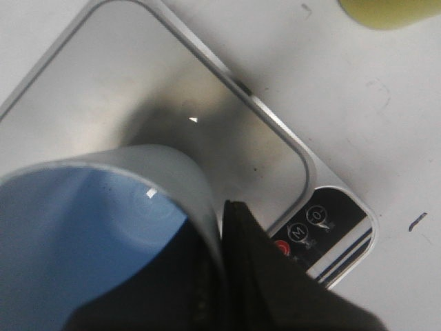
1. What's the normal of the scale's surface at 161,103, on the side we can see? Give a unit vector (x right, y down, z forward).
x=0.00, y=0.20, z=-0.98
